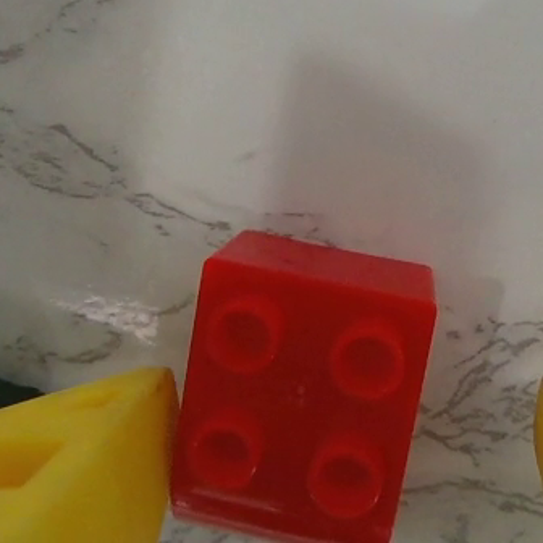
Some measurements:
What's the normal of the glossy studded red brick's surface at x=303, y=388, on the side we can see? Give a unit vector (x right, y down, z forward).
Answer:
(-0.21, 0.29, -0.93)
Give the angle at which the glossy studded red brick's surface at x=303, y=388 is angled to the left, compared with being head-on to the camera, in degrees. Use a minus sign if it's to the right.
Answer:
10
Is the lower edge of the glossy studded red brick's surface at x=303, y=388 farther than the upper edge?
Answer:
yes
